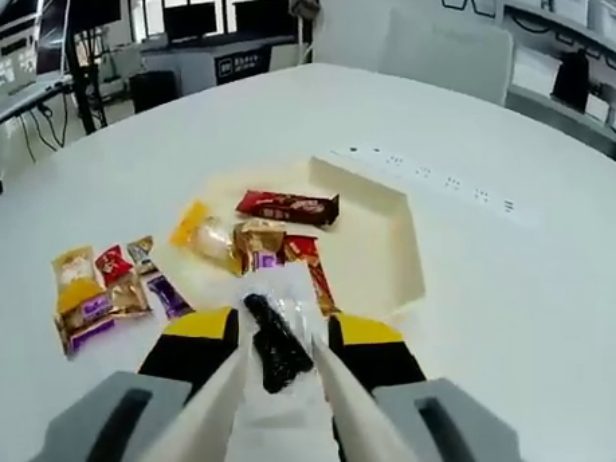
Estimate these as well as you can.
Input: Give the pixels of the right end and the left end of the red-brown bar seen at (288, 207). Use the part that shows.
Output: (338, 215) and (237, 199)
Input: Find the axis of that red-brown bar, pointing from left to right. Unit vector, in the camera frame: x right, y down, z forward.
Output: x=0.97, y=0.16, z=-0.16
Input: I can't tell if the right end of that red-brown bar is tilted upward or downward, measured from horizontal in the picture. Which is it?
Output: Downward
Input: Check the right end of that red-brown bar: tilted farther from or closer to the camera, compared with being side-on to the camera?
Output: Closer to the camera
